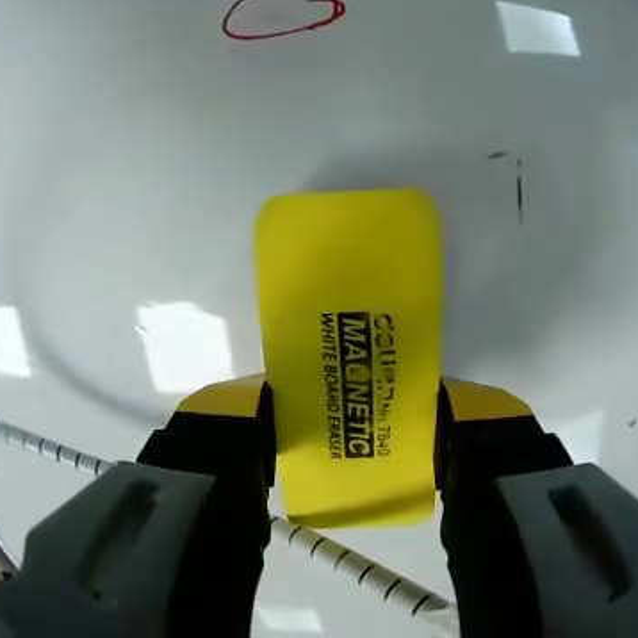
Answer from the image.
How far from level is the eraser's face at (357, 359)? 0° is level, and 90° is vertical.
4 degrees.
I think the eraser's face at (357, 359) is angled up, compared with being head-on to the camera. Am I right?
No.
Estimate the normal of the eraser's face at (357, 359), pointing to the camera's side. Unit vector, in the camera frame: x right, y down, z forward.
x=-0.11, y=0.20, z=-0.97
